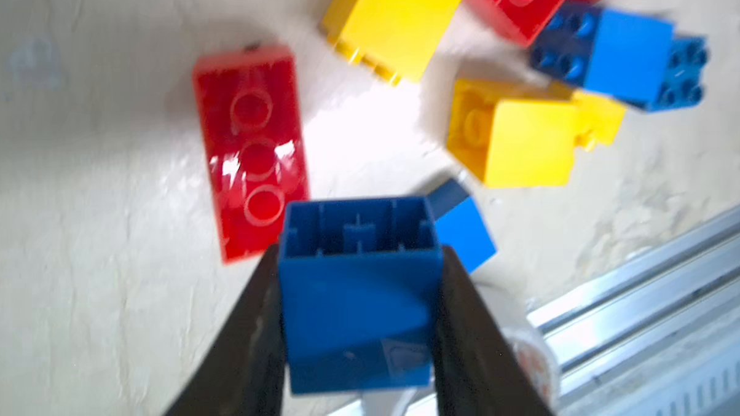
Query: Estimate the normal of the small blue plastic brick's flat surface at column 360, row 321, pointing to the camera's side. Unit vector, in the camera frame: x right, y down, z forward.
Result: x=0.03, y=0.58, z=-0.81
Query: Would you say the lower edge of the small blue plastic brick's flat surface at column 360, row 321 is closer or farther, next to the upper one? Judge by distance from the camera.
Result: farther
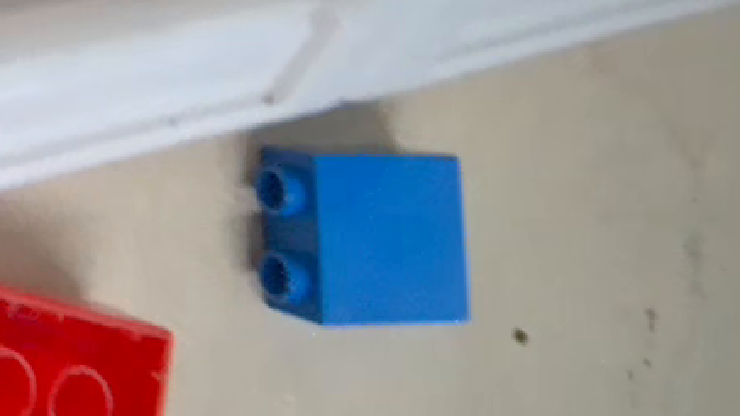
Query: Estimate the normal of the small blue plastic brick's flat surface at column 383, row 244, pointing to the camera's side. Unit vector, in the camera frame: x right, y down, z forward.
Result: x=0.68, y=0.09, z=-0.73
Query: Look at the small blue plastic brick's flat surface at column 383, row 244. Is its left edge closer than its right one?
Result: yes
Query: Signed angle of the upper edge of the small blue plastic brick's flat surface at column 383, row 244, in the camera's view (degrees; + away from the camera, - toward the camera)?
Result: -9
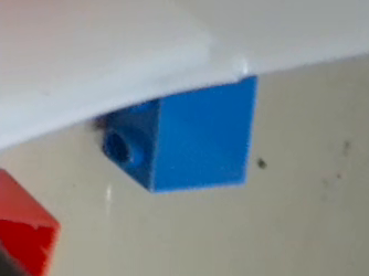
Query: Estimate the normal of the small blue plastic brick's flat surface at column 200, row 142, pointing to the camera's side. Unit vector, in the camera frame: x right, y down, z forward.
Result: x=0.71, y=0.44, z=-0.55
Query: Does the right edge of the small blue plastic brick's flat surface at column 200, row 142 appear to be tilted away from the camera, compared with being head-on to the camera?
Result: yes
